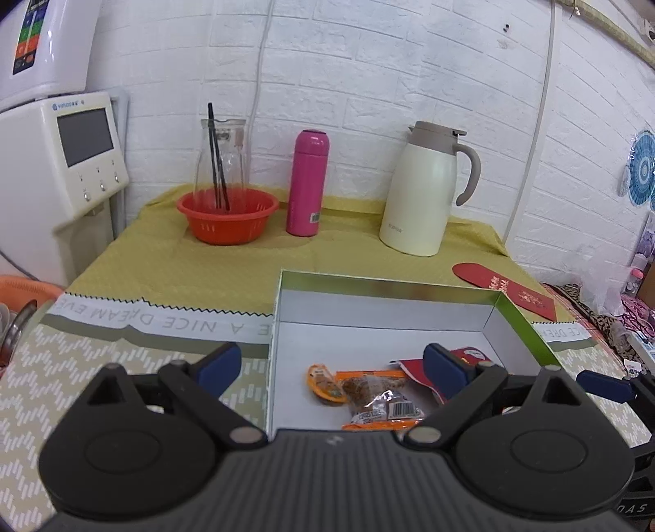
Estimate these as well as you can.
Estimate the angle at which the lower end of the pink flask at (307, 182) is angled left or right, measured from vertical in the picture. Left by 8°.
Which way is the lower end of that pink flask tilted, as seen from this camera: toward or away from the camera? Away.
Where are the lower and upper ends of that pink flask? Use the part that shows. (300, 236) and (314, 130)
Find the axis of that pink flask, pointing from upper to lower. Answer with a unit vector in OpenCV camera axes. [-0.14, 0.89, 0.43]
